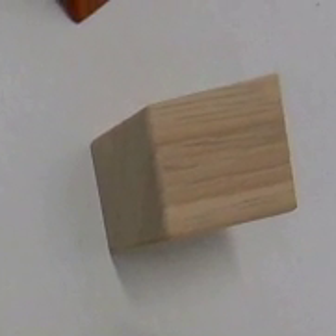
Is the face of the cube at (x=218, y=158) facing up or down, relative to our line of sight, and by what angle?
up by 13°
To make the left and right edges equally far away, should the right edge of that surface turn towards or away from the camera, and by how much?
turn it towards the camera by 30°
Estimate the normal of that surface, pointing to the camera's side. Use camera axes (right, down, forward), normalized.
(0.44, -0.19, -0.88)
